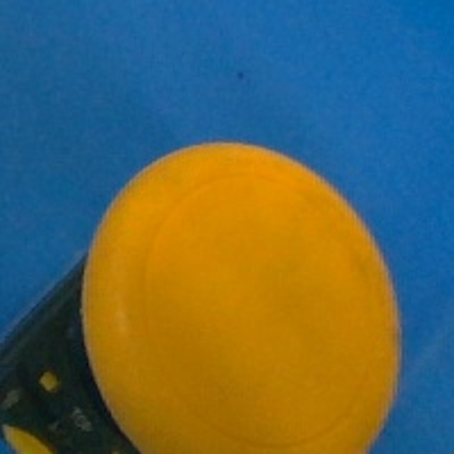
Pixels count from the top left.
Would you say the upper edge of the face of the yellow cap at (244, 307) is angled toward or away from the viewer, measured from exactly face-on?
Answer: Away.
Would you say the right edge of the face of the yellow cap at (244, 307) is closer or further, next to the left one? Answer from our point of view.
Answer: Further.
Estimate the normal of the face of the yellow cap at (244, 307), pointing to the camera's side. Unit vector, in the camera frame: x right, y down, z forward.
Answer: [0.39, -0.23, -0.89]
